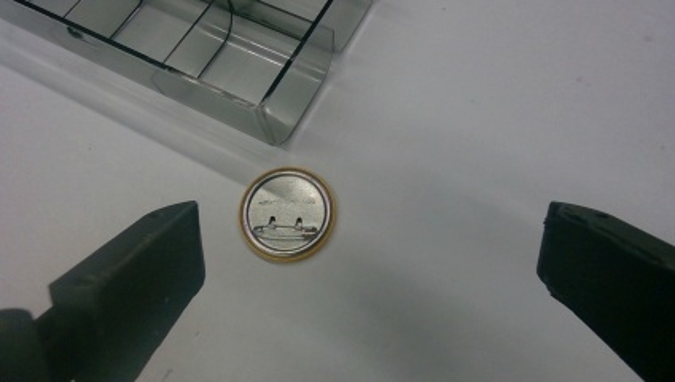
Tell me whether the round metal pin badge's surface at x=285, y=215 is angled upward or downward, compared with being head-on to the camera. Upward
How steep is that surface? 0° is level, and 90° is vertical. 1°
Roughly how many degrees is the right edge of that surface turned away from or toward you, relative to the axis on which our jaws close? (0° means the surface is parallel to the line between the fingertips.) 1° toward me
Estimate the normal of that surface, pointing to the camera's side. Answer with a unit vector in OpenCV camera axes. (0.00, -0.32, -0.95)
